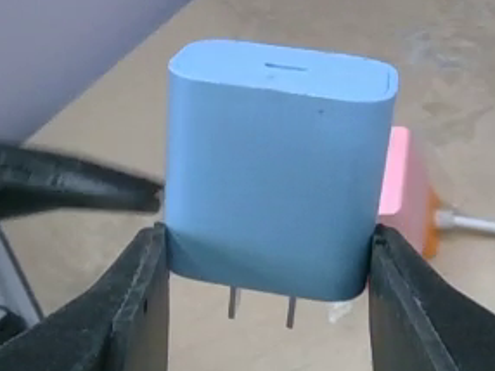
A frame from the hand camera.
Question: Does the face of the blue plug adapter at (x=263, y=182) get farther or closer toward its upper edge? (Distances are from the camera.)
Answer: Closer.

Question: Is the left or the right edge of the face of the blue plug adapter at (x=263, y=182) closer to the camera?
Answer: The right edge.

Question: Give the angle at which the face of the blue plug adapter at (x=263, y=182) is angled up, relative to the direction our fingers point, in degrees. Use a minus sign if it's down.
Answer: 28

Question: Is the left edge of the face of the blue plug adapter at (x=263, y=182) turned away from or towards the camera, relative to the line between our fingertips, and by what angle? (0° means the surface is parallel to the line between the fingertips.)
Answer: Away from the camera by 7°.

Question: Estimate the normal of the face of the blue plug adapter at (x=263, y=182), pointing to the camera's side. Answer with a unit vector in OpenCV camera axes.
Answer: x=-0.17, y=0.40, z=-0.90

